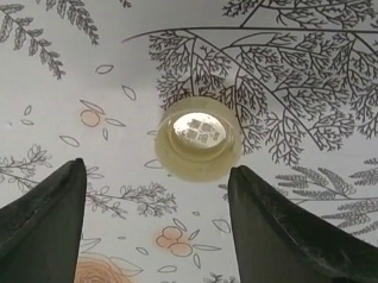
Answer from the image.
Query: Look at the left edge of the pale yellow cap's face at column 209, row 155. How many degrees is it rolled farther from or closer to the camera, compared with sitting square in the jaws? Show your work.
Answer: Normal (right, down, forward): [-0.06, 0.55, -0.83]
Line between the fingertips: [1.00, 0.00, 0.06]
Result: Farther by 6°
